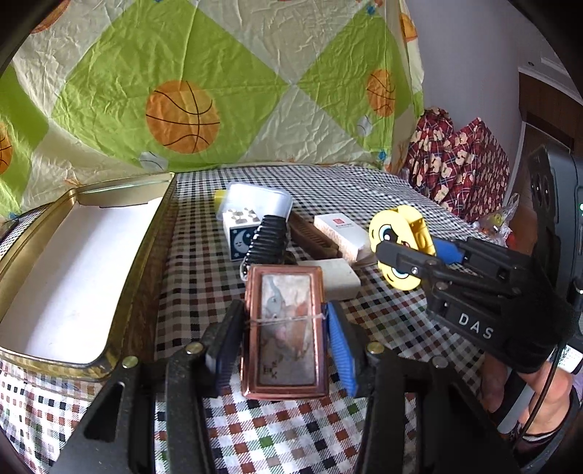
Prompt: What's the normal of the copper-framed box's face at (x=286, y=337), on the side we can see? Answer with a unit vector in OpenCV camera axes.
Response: x=0.12, y=-0.57, z=-0.81

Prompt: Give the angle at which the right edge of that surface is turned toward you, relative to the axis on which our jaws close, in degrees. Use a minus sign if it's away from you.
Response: -5

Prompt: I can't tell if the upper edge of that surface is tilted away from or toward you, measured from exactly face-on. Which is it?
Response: Away from me

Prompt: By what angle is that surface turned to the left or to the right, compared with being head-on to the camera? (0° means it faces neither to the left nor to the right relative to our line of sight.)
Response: To the right by 6°

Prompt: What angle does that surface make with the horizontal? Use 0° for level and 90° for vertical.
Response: 23°

